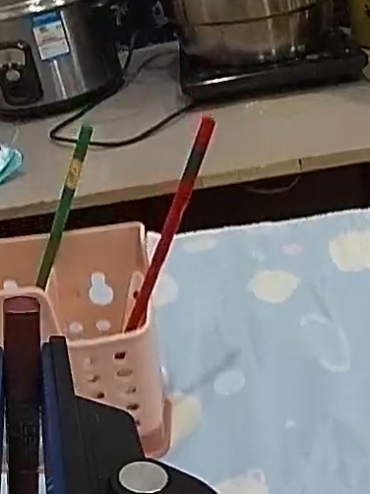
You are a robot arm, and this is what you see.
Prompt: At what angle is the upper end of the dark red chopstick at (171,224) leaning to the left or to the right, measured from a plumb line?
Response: right by 32 degrees

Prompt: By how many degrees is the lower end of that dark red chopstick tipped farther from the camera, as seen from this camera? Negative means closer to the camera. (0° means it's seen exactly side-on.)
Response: 7

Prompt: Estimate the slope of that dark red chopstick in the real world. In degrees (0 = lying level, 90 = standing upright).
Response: 53 degrees

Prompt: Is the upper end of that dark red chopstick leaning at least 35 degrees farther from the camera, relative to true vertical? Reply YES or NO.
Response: NO

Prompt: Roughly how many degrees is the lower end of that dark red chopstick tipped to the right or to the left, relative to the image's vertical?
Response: left by 21 degrees

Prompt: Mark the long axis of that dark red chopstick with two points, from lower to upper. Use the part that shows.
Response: (128,333) and (211,115)

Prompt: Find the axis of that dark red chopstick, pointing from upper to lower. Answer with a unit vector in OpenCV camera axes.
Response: x=-0.36, y=0.92, z=0.15

